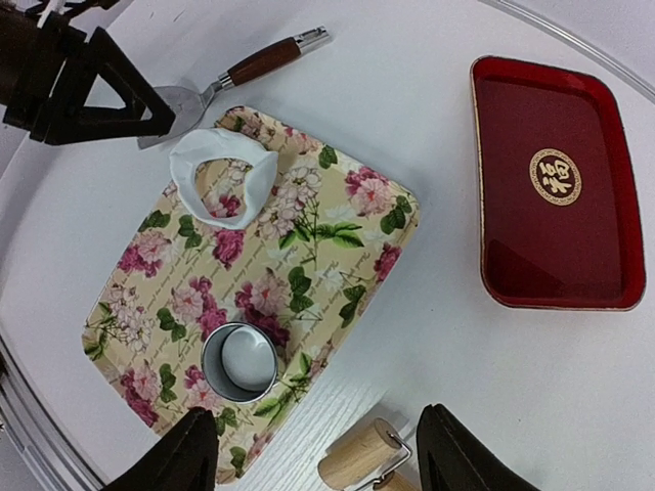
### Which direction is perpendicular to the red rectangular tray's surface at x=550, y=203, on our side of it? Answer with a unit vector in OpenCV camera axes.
[-0.15, -0.23, -0.96]

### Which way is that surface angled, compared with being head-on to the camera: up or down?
up

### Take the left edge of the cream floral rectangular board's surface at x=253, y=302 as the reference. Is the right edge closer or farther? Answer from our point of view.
closer

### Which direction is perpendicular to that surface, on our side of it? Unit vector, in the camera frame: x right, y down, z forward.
[-0.14, -0.22, -0.96]

